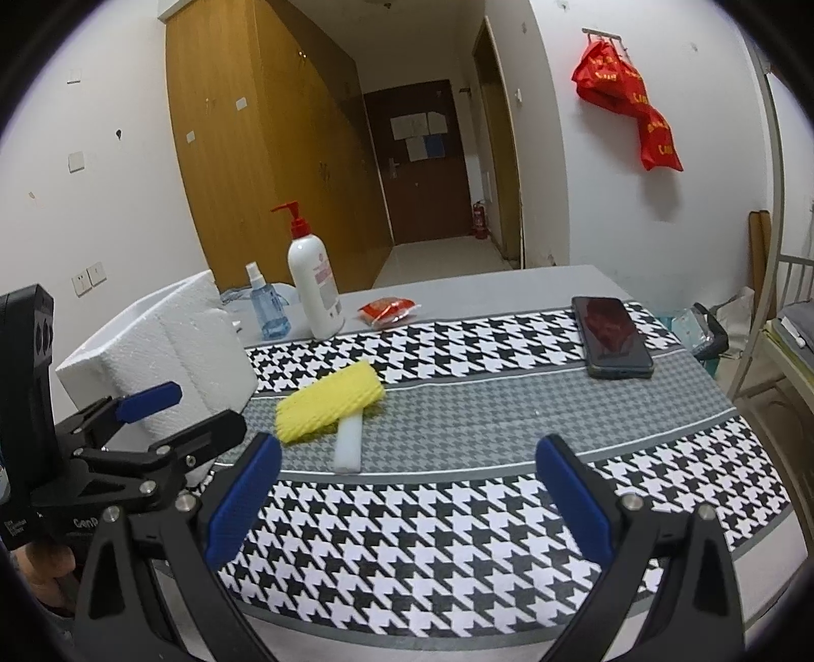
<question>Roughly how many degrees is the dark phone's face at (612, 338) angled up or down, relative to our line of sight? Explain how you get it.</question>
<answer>Normal (right, down, forward): [-0.18, -0.85, -0.49]
Result: Up by 58 deg</answer>
